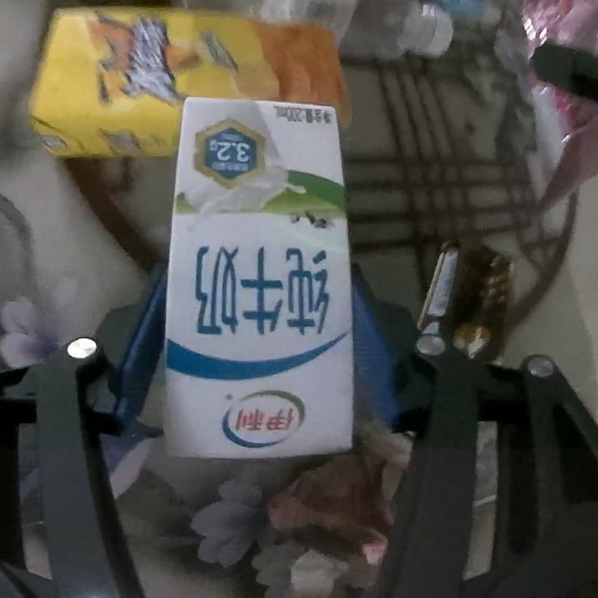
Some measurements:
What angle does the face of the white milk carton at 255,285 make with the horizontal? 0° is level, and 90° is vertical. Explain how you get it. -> Normal (right, down, forward): x=0.19, y=-0.12, z=-0.98
Up: x=0.34, y=-0.04, z=-0.94
Result: 10 deg
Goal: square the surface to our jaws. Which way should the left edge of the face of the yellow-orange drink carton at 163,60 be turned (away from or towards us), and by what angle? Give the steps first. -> Normal (right, down, forward): x=0.35, y=-0.03, z=-0.94
Line between the fingertips: x=0.99, y=-0.01, z=0.12
Result: turn it 14 deg away from us
